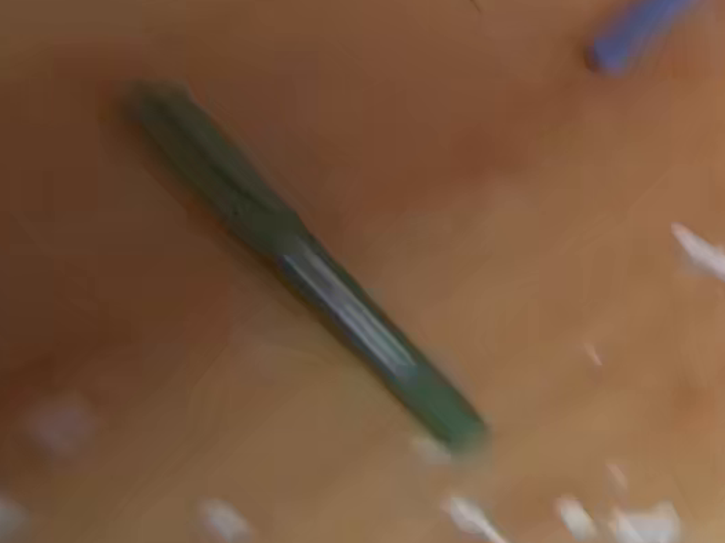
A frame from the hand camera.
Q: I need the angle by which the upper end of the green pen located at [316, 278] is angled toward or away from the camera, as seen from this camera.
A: Away from the camera by 19°.
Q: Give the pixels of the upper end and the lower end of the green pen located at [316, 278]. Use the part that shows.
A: [135, 87] and [475, 445]
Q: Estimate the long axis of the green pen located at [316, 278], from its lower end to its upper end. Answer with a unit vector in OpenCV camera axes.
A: (-0.59, -0.75, 0.30)
